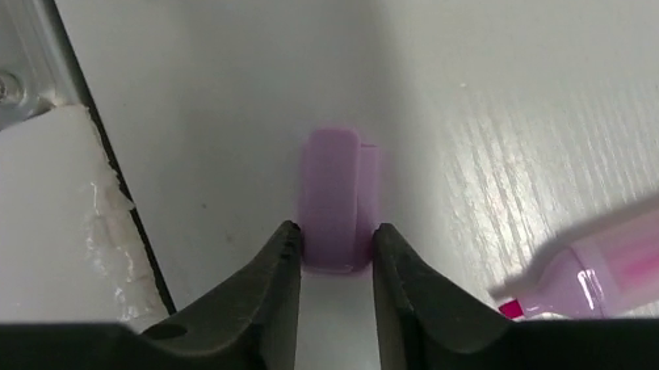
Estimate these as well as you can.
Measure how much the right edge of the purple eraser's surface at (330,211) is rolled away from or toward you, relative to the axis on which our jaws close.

8 degrees toward me

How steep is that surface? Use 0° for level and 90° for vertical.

10 degrees

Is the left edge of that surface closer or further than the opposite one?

Further

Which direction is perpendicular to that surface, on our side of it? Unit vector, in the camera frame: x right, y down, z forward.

[-0.17, -0.01, -0.99]

